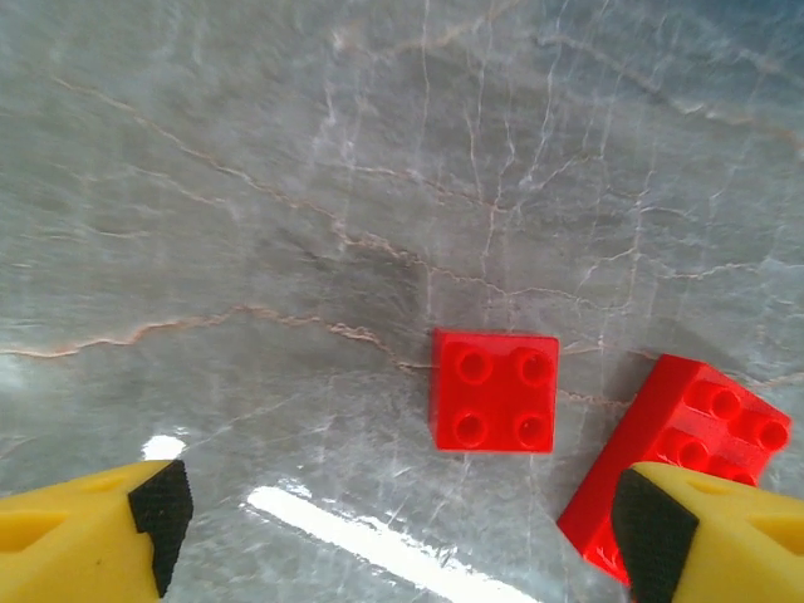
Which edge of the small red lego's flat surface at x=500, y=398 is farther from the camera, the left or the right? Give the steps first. Normal (right, down, forward): [0.09, 0.06, -0.99]
Result: right
